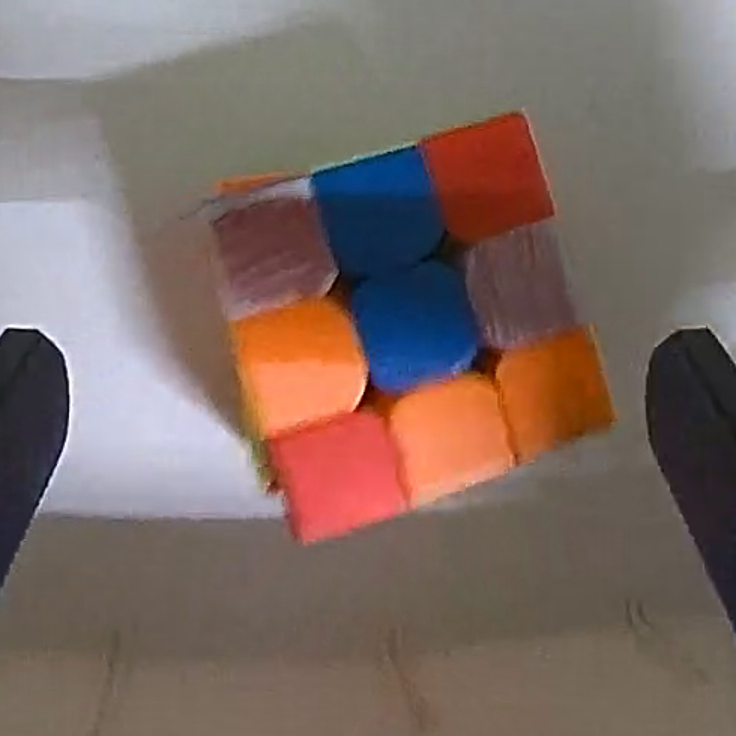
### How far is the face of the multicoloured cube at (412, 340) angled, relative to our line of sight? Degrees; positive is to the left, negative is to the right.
-12

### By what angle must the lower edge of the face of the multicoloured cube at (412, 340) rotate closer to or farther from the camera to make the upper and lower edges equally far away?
turn it 4° farther from the camera

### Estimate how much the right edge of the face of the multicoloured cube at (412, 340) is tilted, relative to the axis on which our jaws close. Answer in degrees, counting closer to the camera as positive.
-7

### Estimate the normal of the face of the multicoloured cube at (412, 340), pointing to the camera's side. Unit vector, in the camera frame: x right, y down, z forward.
[0.16, -0.03, -0.99]

